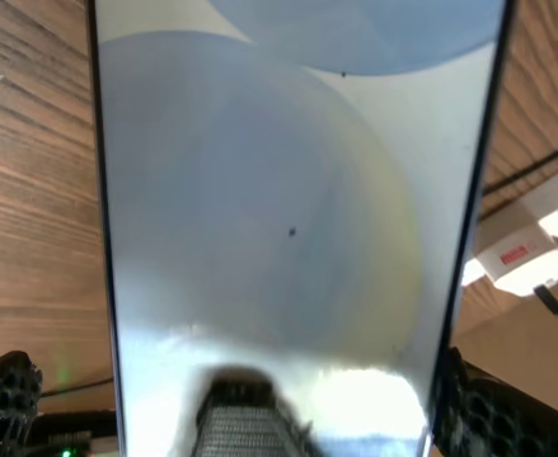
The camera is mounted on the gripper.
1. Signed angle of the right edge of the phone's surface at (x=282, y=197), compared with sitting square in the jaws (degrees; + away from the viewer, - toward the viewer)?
-8
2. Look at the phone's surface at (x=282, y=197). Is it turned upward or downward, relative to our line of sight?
Downward.
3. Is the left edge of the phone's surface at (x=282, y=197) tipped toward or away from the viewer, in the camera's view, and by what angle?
2 degrees away from the viewer.
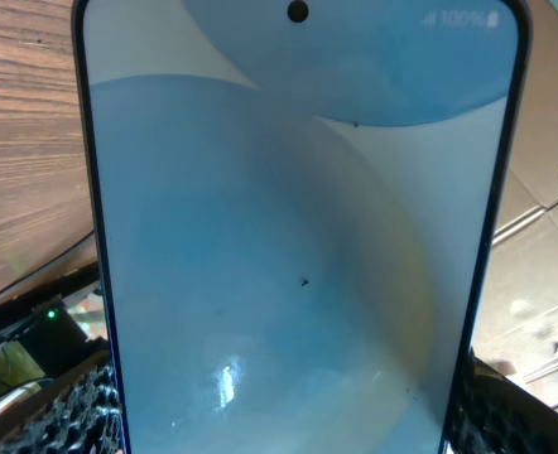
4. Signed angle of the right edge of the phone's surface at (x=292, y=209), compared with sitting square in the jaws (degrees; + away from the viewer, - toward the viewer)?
-1
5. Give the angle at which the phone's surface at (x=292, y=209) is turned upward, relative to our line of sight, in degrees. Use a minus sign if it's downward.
-15
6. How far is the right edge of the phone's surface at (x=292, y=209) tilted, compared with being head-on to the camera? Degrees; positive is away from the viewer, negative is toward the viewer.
-2
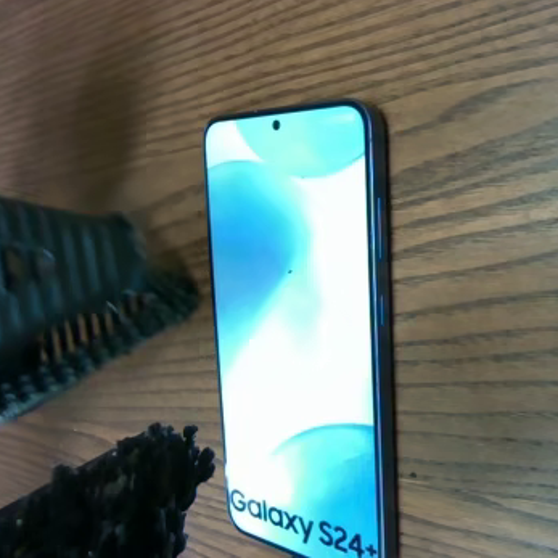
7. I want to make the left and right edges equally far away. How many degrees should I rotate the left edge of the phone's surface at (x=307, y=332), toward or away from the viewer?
Turn it 44 degrees toward the viewer.
